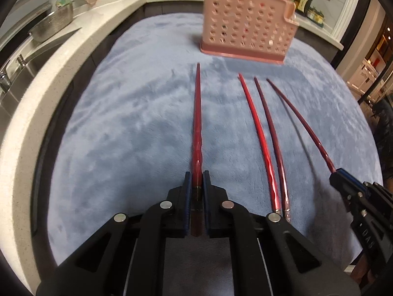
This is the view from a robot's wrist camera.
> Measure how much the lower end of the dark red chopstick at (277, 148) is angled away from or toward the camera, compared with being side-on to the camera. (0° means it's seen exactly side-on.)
Toward the camera by 23 degrees
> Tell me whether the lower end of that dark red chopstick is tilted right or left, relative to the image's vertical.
Right
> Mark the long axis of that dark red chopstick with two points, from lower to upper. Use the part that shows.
(286, 222) and (254, 76)
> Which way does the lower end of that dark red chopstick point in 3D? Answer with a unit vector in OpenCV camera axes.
x=0.01, y=0.92, z=-0.39
